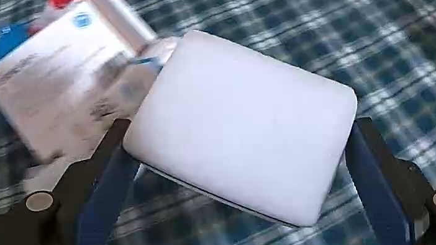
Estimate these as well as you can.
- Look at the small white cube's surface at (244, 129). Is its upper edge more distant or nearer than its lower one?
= More distant
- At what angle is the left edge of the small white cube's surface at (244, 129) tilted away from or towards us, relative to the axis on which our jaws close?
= 2° towards us
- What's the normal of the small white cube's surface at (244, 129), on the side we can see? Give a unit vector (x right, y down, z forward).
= (-0.01, -0.28, -0.96)
